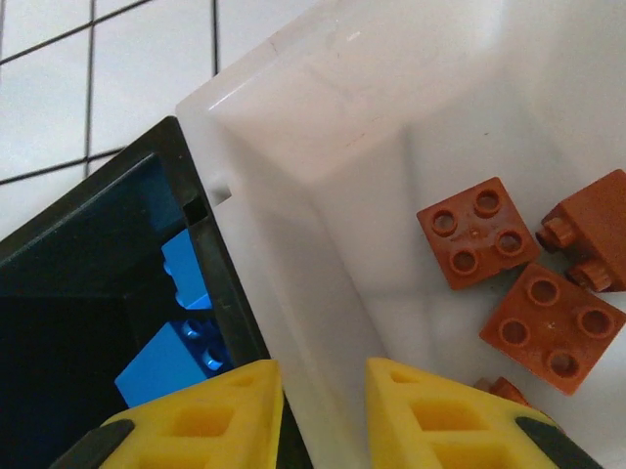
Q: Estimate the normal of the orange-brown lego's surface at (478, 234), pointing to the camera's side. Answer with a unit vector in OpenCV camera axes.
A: (-0.36, -0.10, -0.93)
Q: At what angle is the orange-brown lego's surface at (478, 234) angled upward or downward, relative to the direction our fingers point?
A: up by 32 degrees
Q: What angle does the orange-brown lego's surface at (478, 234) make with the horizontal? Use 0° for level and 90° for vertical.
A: 4 degrees
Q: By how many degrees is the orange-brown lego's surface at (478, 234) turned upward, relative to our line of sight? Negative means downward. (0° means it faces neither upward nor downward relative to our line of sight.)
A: 6
